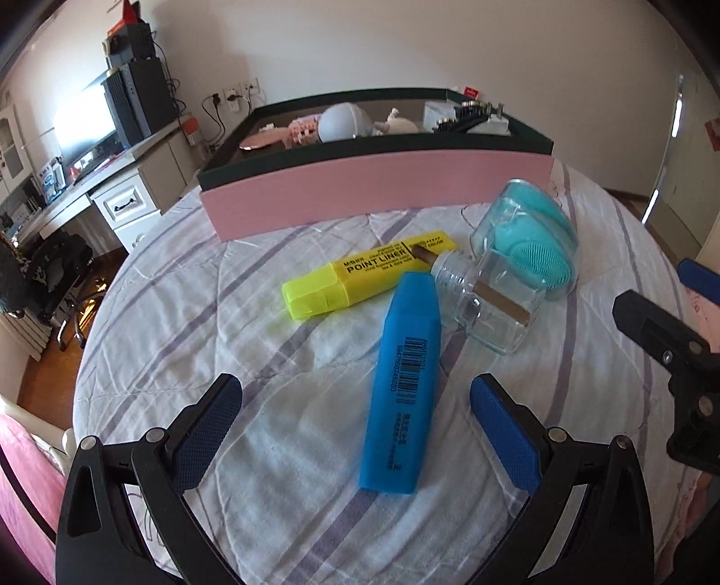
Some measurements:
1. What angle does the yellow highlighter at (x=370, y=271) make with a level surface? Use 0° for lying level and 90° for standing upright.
1°.
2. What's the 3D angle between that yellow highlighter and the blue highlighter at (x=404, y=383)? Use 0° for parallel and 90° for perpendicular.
48°.
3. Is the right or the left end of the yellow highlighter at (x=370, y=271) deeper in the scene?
The right end.
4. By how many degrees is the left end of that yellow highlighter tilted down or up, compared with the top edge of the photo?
Down by 25°.
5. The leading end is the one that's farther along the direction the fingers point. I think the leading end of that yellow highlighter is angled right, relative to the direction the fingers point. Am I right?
Yes.
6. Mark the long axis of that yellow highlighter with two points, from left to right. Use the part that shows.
(x=288, y=310) and (x=452, y=234)
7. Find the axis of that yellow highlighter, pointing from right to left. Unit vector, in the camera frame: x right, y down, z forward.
x=-0.86, y=0.42, z=-0.30
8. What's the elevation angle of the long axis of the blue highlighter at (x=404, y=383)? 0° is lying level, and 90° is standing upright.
3°.
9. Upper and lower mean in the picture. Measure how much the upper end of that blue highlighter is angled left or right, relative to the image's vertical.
Right by 8°.
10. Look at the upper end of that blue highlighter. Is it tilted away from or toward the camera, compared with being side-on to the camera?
Away from the camera.
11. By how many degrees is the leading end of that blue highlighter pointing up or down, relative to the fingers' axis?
Up by 39°.
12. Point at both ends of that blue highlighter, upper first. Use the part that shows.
(x=416, y=272) and (x=385, y=492)
